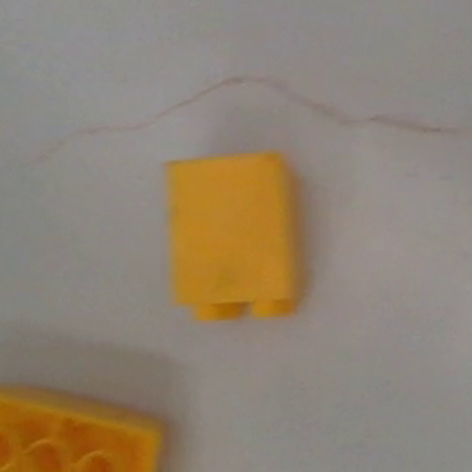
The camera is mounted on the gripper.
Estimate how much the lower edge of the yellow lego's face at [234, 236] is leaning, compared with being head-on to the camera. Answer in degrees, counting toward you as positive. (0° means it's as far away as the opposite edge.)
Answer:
6
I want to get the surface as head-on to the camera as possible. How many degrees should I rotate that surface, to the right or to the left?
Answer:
Turn it 14° to the right.
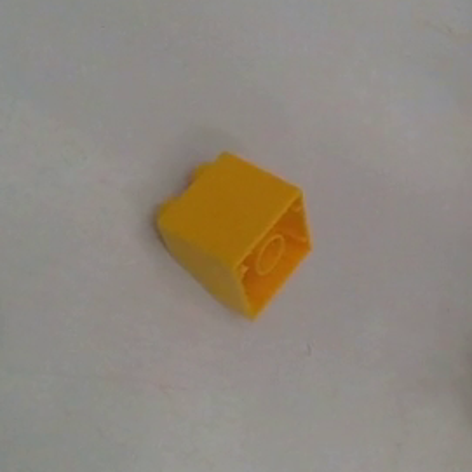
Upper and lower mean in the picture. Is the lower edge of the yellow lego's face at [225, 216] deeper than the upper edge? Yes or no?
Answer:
No.
